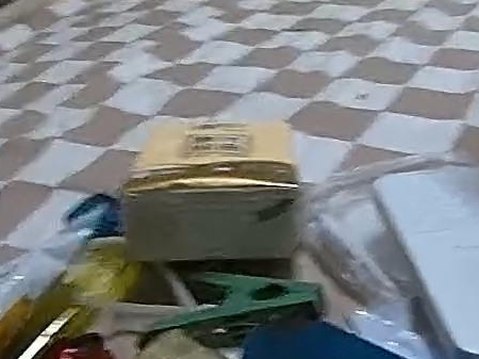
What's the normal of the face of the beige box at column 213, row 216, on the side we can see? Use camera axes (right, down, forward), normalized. (-0.06, 0.28, -0.96)
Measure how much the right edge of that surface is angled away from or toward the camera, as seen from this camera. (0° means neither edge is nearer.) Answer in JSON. {"direction": "toward", "degrees": 6}
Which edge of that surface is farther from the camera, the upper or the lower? lower
